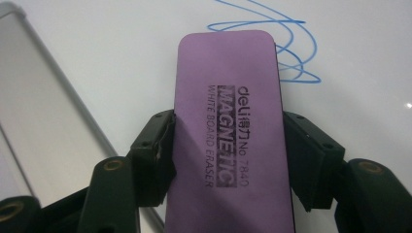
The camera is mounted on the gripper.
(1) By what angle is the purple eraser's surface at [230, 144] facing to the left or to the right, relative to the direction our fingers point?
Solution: to the left by 7 degrees
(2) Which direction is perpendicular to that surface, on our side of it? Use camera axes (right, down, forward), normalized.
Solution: [-0.09, -0.26, -0.96]
